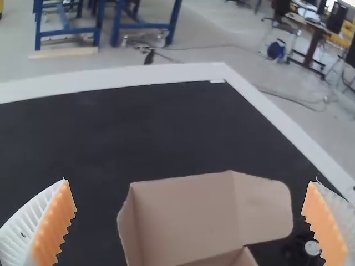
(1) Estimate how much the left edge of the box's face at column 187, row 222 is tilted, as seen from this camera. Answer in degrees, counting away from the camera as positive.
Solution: -23
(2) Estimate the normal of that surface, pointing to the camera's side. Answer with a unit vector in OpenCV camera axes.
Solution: (0.36, -0.19, -0.91)
